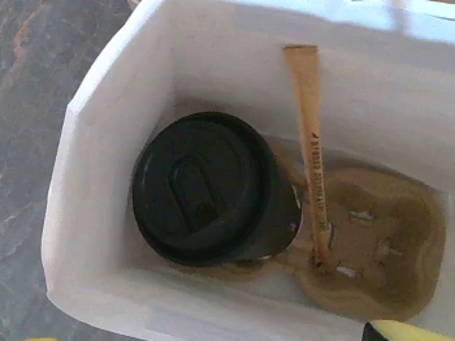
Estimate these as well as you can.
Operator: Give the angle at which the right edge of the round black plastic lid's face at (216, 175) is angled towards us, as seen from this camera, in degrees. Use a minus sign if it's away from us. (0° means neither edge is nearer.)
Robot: 19
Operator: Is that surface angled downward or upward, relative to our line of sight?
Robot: up
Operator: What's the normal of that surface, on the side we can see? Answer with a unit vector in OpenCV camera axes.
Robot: [-0.30, -0.20, -0.93]
